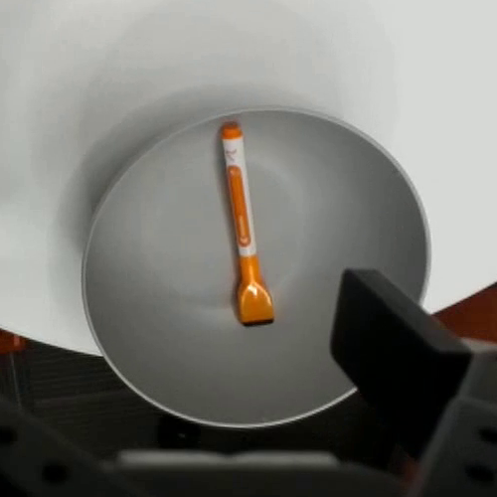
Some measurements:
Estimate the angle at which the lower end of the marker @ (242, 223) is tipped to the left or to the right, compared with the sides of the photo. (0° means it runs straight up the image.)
8 deg to the right
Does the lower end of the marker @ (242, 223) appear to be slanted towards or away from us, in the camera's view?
away from us
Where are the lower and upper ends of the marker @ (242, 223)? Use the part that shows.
(256, 326) and (228, 122)
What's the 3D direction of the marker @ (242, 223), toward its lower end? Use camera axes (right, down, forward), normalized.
x=0.11, y=0.92, z=0.38
